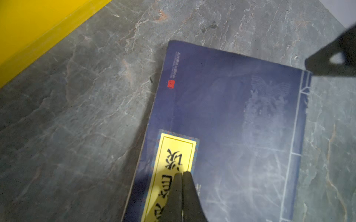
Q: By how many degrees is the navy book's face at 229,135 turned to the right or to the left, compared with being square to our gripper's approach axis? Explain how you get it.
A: Normal (right, down, forward): x=0.02, y=-0.15, z=-0.99
Fingers: x=0.00, y=-0.46, z=0.89
Result: 2 degrees right
